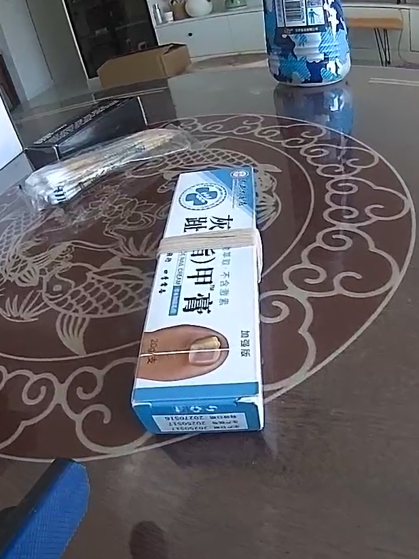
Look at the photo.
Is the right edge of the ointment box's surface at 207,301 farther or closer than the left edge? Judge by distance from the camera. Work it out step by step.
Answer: Normal (right, down, forward): (-0.16, -0.73, -0.66)
Result: closer
